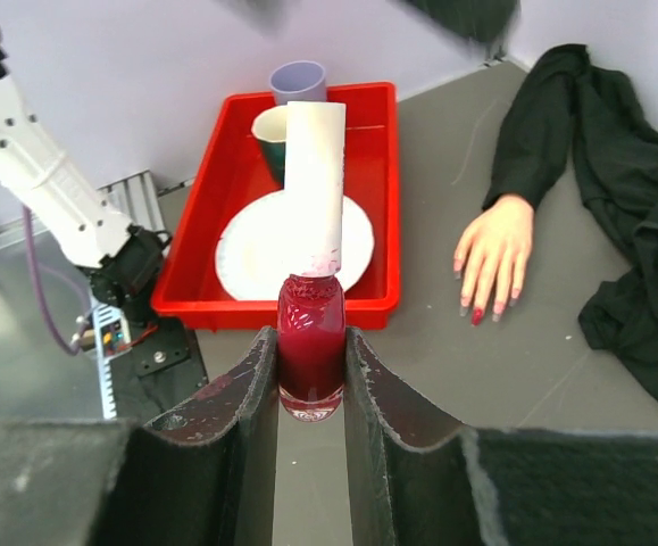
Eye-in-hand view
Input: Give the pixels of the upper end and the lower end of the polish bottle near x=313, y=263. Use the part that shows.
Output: x=316, y=102 and x=310, y=421
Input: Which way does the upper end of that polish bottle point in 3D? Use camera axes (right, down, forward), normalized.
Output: [0.02, -0.98, -0.22]
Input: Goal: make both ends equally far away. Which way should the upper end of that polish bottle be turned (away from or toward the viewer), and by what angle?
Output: Turn it 13 degrees away from the viewer.
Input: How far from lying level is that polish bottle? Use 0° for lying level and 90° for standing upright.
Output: 48 degrees.
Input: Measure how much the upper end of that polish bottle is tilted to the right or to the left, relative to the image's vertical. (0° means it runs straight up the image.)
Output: 1 degree to the right.
